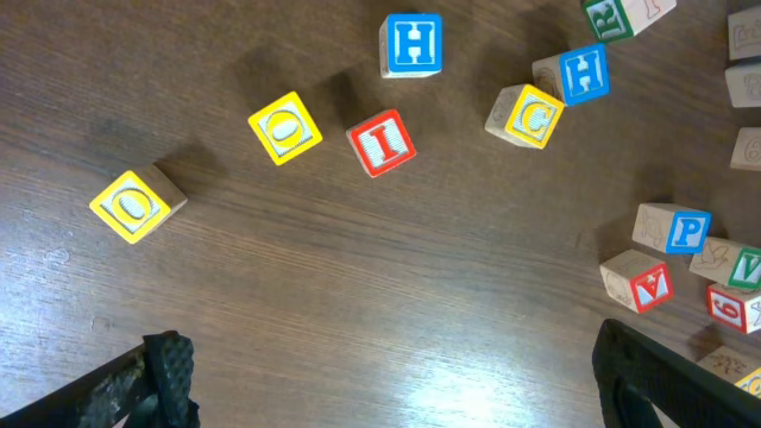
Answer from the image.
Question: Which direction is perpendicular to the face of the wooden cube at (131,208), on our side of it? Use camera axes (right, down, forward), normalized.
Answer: x=0.16, y=0.18, z=-0.97

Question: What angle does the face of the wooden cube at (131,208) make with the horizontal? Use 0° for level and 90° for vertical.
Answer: 3°

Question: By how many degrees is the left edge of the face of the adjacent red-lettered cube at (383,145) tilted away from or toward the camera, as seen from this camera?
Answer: toward the camera by 10°

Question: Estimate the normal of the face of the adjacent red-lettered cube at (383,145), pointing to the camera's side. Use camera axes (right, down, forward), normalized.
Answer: x=0.17, y=0.24, z=-0.96

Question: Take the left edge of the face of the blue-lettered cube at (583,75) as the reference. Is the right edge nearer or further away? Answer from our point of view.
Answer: further away

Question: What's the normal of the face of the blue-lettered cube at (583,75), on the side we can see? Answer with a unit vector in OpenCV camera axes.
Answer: x=0.15, y=0.20, z=-0.97

